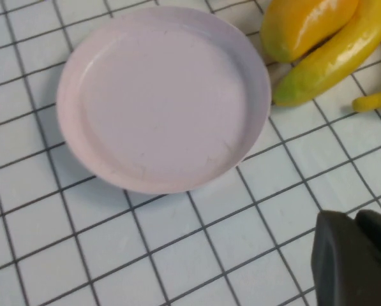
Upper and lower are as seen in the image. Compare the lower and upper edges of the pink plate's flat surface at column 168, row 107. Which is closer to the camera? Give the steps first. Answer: Normal (right, down, forward): [0.01, -0.35, -0.94]
Result: the lower edge
